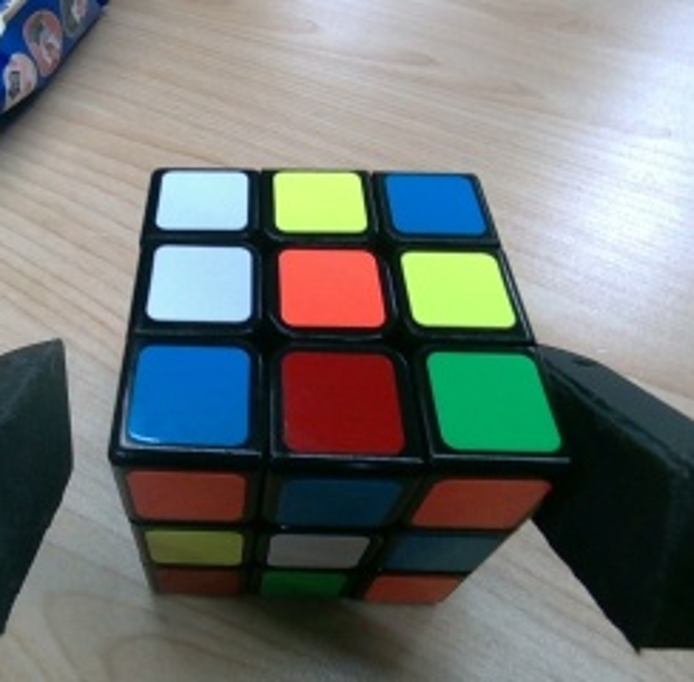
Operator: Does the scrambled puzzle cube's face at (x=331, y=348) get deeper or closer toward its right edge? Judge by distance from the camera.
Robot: deeper
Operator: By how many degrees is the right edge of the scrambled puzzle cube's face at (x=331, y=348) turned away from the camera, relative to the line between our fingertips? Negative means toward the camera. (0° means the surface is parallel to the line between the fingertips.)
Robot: 2
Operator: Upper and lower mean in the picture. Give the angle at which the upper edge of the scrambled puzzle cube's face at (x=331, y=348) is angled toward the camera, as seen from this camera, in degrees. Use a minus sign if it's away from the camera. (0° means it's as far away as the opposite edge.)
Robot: -35
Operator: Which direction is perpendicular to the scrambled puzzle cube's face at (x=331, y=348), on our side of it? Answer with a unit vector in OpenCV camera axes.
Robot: x=0.18, y=-0.58, z=-0.80
